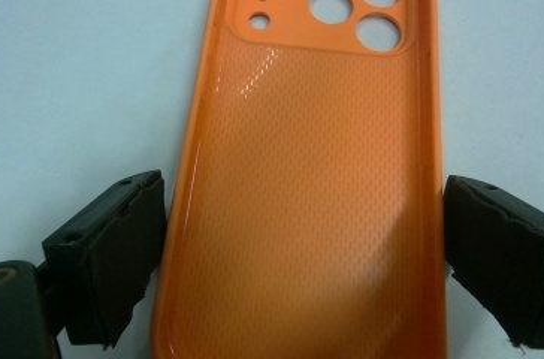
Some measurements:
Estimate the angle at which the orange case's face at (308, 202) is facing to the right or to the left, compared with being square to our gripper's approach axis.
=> 0°
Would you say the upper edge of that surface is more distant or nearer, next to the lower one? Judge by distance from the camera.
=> more distant
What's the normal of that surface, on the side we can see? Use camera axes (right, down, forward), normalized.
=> (0.00, -0.25, -0.97)
